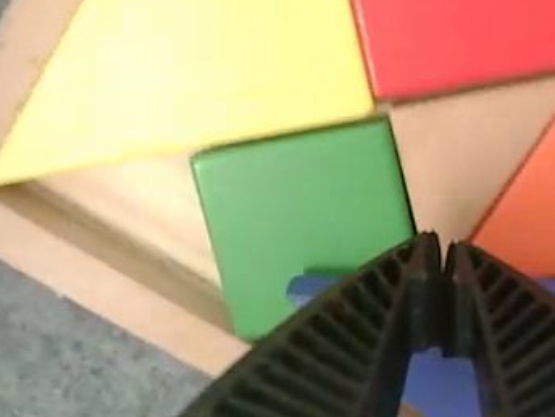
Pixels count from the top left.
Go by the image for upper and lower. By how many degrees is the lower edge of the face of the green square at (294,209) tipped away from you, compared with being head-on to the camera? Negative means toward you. 21
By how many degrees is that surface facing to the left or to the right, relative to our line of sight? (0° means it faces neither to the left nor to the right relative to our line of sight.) to the left by 11 deg
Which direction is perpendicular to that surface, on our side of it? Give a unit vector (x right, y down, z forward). (-0.21, 0.35, -0.91)
